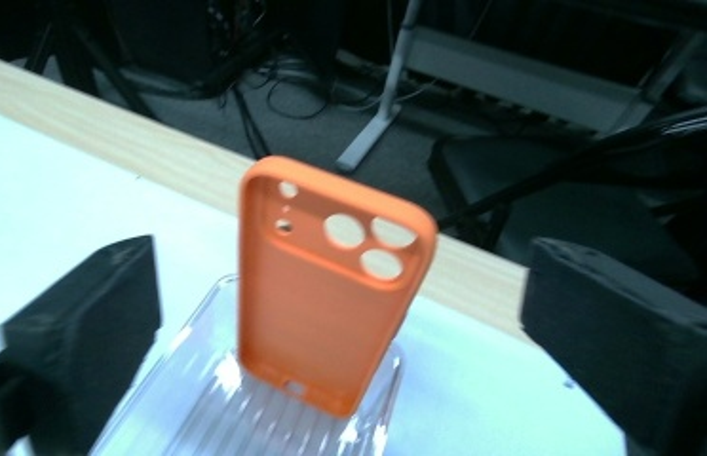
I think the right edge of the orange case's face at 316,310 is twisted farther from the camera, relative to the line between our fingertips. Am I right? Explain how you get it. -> Normal (right, down, forward): x=-0.32, y=0.59, z=-0.74
Line between the fingertips: x=0.99, y=0.01, z=0.13
Result: No
